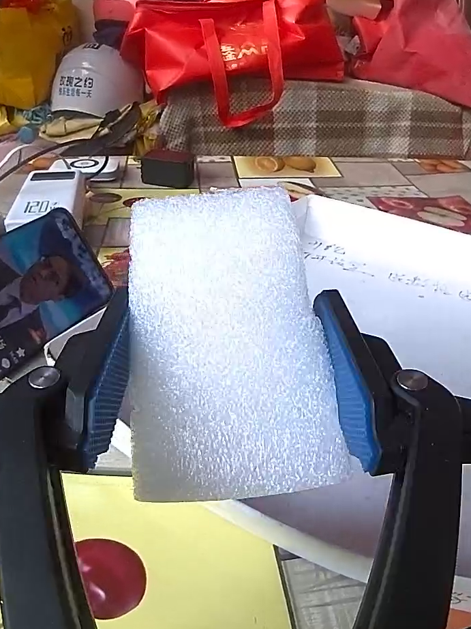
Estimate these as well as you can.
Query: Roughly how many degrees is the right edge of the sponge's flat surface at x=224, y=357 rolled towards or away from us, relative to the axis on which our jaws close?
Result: 2 degrees towards
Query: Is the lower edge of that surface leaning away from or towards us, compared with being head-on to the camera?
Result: towards
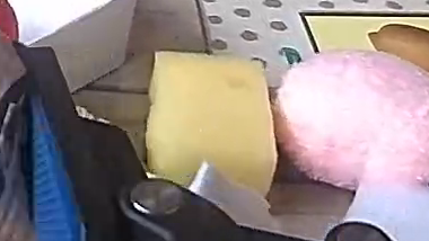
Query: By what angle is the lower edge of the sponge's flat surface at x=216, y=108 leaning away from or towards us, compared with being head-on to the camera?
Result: 48 degrees towards
